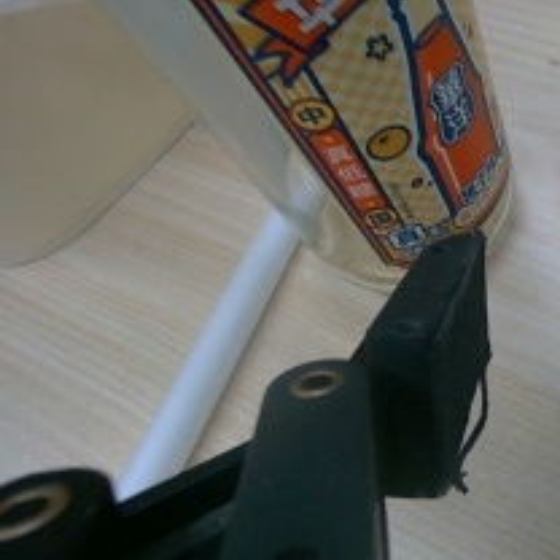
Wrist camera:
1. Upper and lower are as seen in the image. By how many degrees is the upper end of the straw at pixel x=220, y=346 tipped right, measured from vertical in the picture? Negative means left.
27
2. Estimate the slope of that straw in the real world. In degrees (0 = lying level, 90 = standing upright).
0 deg
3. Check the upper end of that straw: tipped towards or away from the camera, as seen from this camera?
Away
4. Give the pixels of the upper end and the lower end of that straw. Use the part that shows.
x=288, y=215 and x=140, y=501
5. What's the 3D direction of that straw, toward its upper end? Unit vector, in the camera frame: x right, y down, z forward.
(0.38, -0.88, 0.29)
